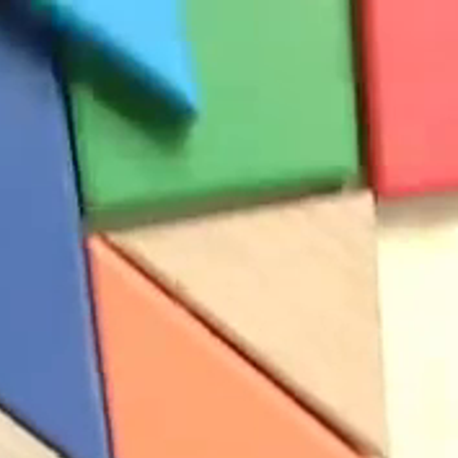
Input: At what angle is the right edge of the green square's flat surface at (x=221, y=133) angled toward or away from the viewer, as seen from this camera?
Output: away from the viewer by 4 deg
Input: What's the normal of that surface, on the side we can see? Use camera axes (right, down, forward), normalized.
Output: (0.07, -0.04, -1.00)
